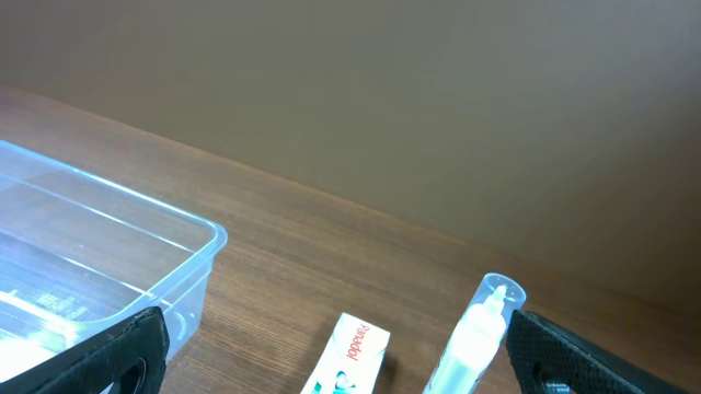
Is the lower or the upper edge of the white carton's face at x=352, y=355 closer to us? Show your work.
Normal (right, down, forward): (0.26, -0.90, -0.36)
Result: The lower edge

